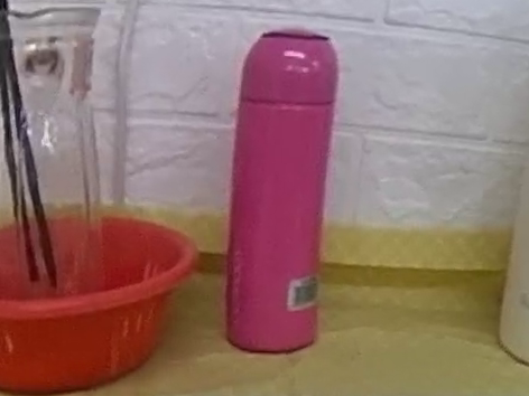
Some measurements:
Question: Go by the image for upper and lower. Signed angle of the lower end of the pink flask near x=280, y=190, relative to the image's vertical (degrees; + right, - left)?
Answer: -4

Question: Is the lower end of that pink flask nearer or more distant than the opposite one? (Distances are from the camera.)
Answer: more distant

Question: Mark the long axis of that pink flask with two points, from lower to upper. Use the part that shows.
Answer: x=274, y=351 and x=297, y=29

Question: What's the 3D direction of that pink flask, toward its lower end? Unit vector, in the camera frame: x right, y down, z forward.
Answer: x=-0.04, y=0.98, z=0.18

